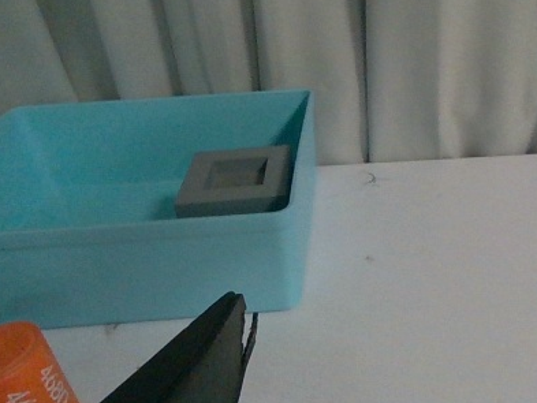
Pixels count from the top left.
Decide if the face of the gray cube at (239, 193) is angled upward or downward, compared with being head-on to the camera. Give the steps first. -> Normal (right, down, forward): x=-0.13, y=-0.81, z=-0.57
Result: Up.
